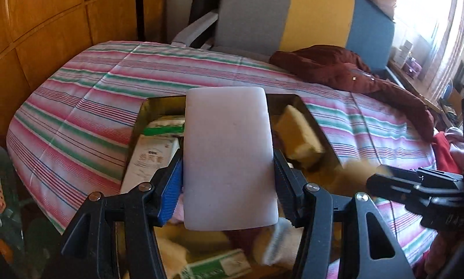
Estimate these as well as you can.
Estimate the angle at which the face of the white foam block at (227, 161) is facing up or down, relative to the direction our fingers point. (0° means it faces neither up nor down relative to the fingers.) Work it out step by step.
Normal (right, down, forward): x=0.08, y=-0.26, z=-0.96
Fingers: x=-0.03, y=-0.45, z=0.89
Result: 41° up
